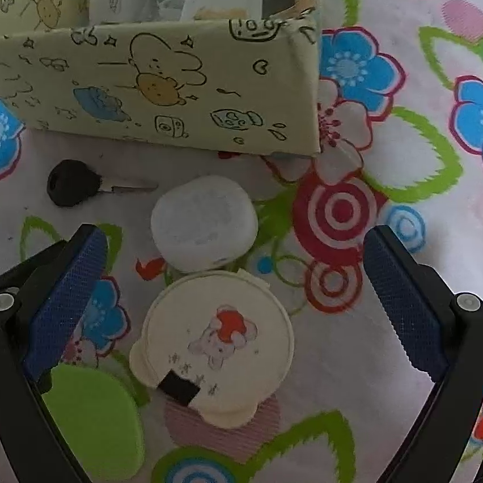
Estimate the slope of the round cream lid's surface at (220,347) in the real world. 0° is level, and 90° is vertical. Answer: 1 degree.
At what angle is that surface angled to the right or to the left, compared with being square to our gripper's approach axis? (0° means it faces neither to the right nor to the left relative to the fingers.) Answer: To the left by 9 degrees.
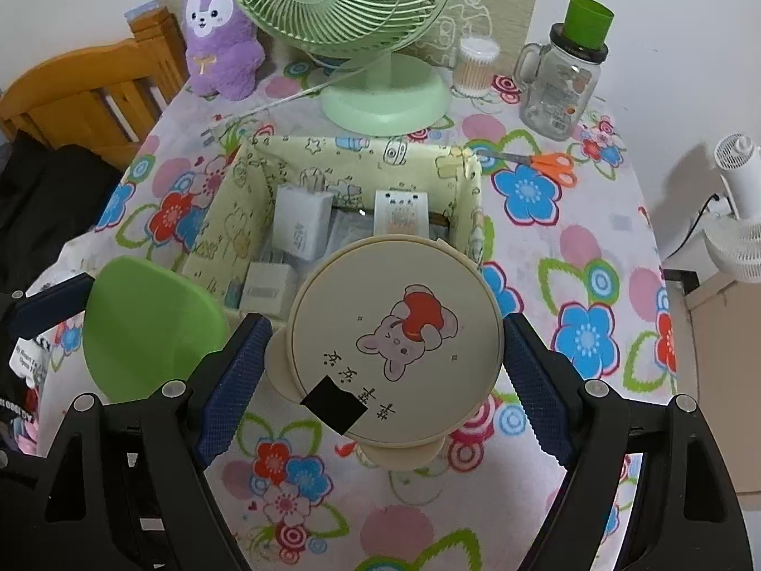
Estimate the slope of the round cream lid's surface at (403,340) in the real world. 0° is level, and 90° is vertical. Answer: 11 degrees.
